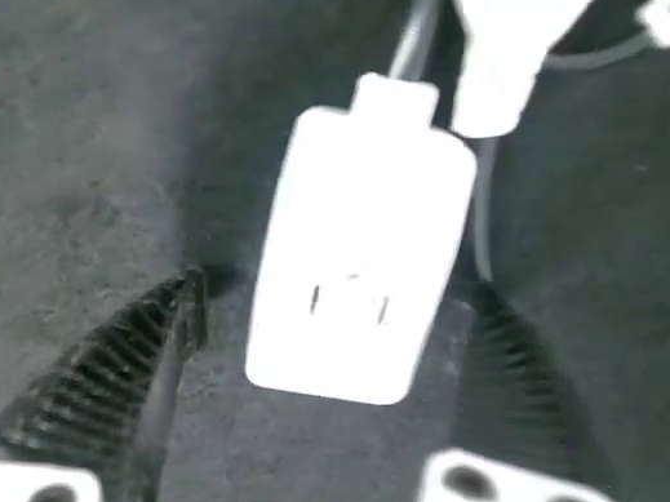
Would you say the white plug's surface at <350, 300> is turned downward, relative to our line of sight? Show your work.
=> Normal (right, down, forward): x=0.07, y=0.40, z=-0.91
Result: Yes.
